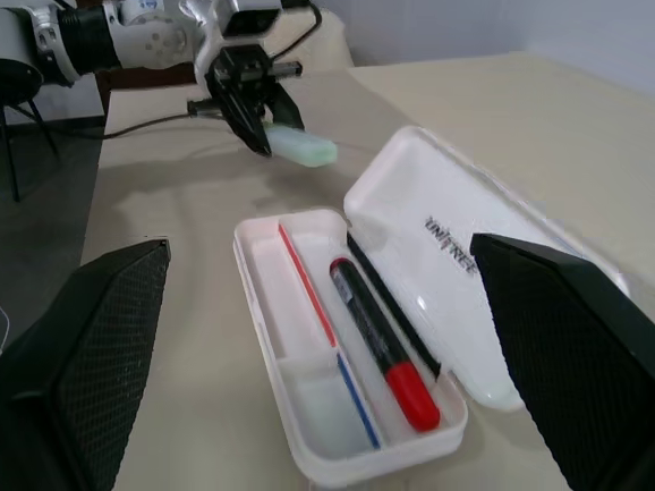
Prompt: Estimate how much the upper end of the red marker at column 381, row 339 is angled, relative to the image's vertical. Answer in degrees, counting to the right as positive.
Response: -29

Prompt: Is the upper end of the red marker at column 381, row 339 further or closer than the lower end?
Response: further

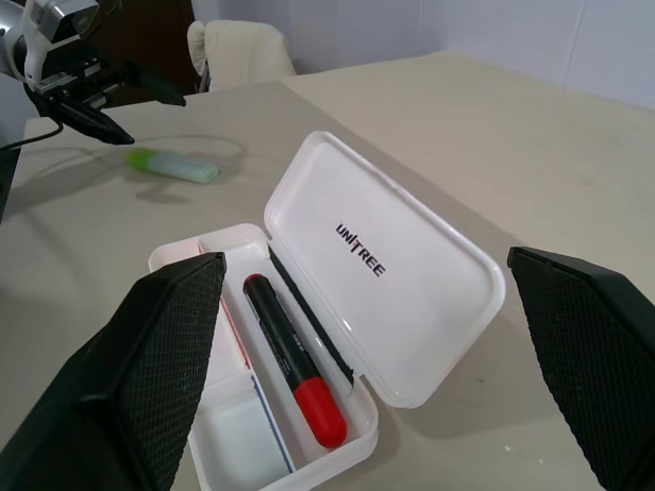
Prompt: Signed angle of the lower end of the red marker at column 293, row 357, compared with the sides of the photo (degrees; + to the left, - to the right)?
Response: -28

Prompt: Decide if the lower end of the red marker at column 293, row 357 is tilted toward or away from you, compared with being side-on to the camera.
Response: toward me

